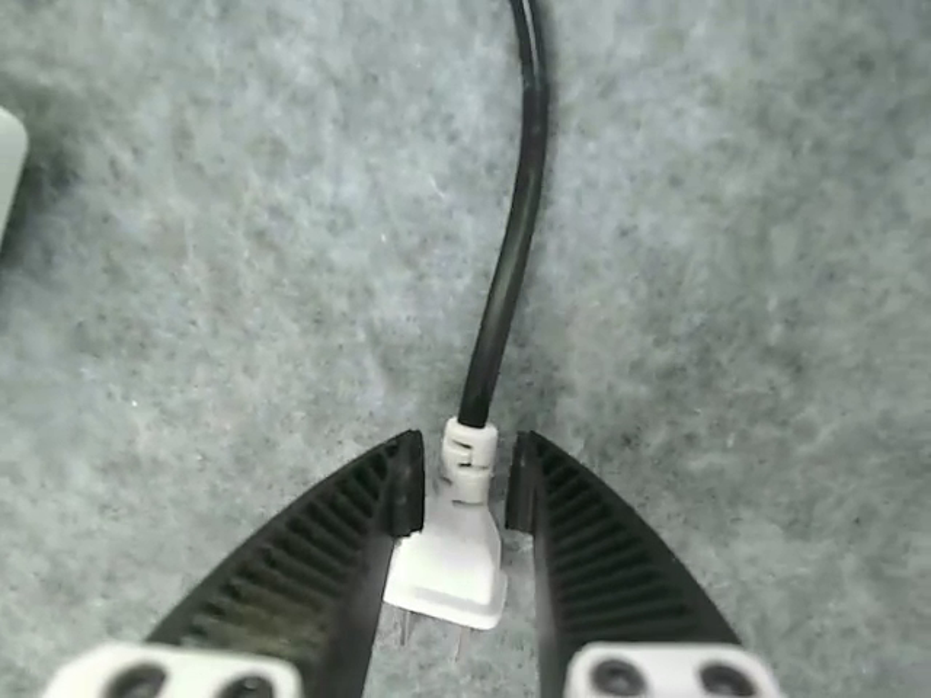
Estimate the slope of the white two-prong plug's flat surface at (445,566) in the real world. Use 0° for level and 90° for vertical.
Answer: 8°
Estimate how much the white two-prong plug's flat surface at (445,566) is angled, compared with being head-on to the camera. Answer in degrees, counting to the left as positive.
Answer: 9
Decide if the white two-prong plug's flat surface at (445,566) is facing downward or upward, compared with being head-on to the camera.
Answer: downward
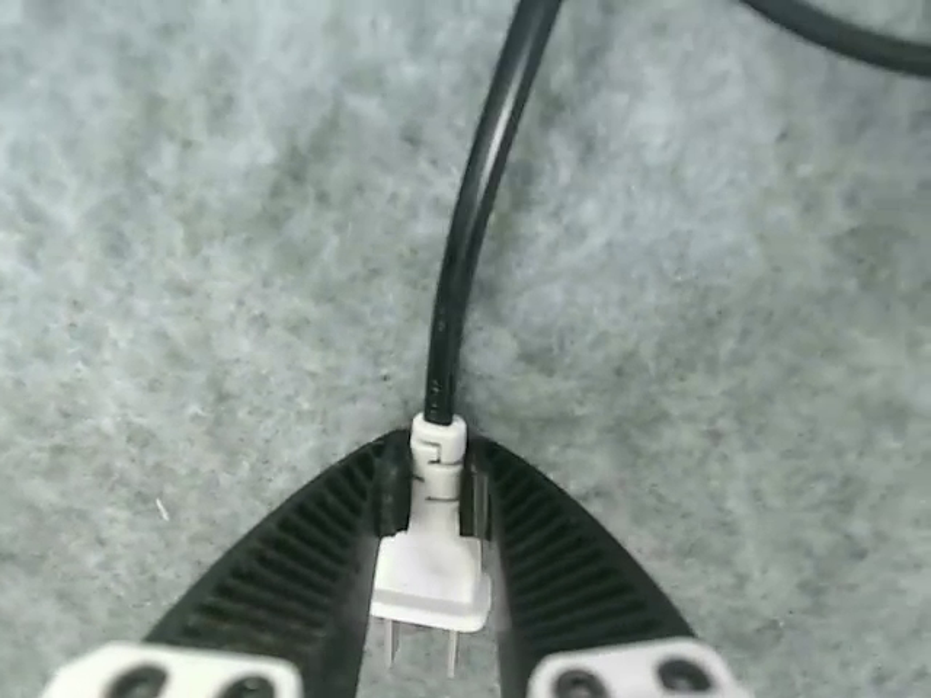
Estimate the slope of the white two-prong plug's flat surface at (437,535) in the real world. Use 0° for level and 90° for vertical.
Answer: 7°
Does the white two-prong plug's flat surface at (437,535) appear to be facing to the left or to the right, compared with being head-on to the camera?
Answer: to the left
